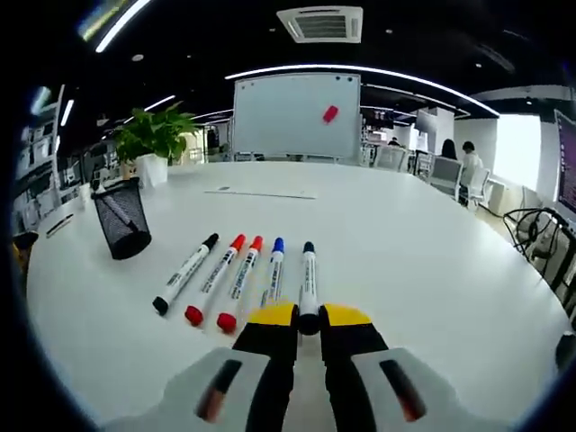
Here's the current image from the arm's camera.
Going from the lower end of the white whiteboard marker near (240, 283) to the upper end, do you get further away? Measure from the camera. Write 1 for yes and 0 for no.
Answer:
1
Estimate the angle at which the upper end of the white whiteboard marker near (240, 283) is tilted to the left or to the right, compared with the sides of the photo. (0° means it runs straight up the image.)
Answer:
To the right by 22 degrees.
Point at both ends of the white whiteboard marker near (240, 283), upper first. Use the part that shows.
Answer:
(260, 236) and (221, 331)
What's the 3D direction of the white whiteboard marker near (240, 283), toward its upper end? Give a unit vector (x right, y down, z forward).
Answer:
(0.09, -0.39, 0.92)
